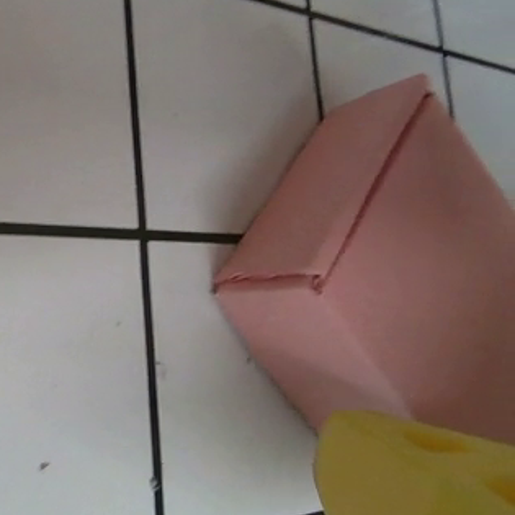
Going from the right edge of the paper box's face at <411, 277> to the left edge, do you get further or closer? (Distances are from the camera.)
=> closer
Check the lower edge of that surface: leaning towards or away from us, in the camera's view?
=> towards us
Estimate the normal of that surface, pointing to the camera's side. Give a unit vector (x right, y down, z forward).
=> [0.73, -0.11, -0.68]
